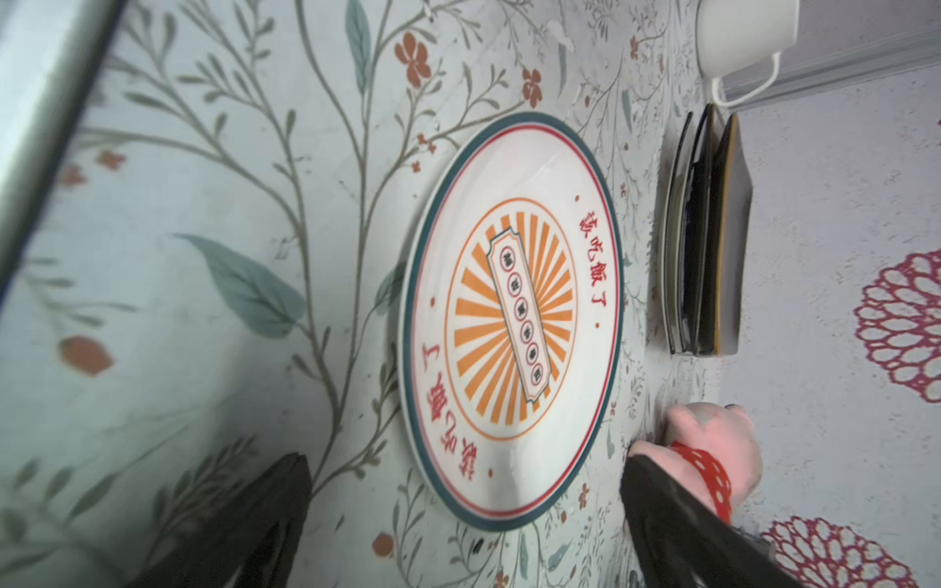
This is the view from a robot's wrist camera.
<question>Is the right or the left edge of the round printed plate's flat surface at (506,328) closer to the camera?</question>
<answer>The left edge.</answer>
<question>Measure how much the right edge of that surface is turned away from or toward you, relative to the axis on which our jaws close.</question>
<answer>Away from me by 45°.</answer>
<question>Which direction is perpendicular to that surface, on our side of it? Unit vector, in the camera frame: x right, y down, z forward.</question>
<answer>x=0.73, y=0.05, z=-0.69</answer>
